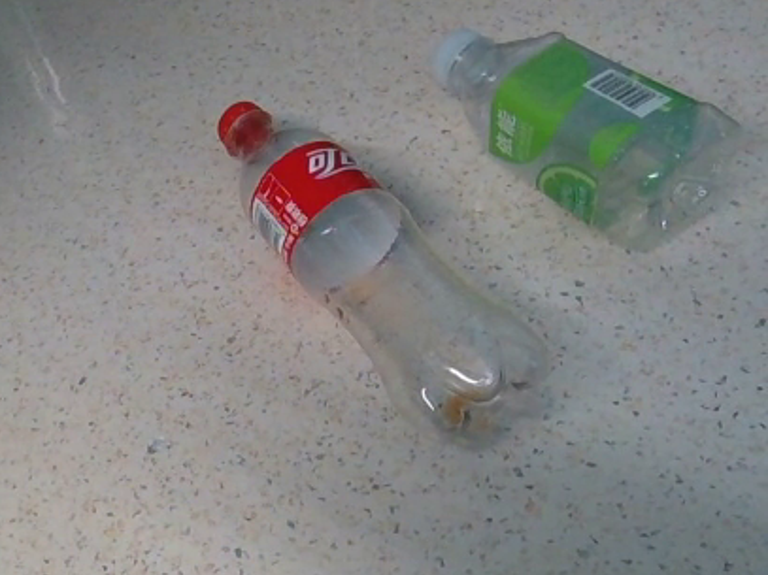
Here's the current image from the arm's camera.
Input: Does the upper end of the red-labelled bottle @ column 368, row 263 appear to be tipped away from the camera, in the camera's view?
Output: yes
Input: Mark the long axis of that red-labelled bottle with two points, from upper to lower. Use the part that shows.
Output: column 232, row 104 and column 508, row 429
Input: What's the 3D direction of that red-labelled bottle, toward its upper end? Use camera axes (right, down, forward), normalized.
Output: [-0.57, -0.69, 0.45]
